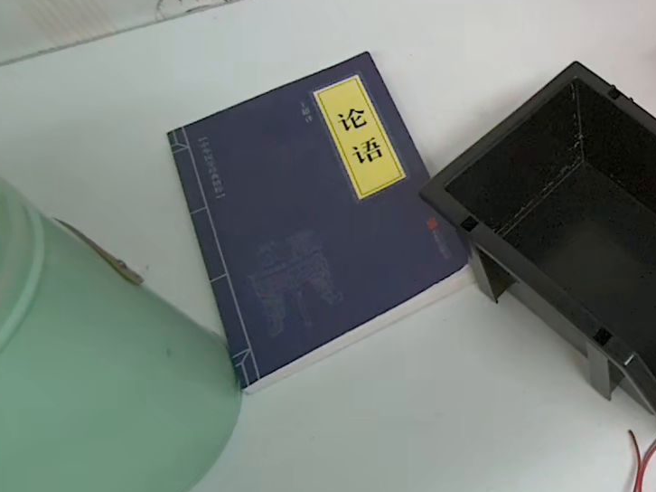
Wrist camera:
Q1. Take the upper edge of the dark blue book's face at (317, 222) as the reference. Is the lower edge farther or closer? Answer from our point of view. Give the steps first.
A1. Normal (right, down, forward): [-0.39, -0.47, -0.79]
Result: closer

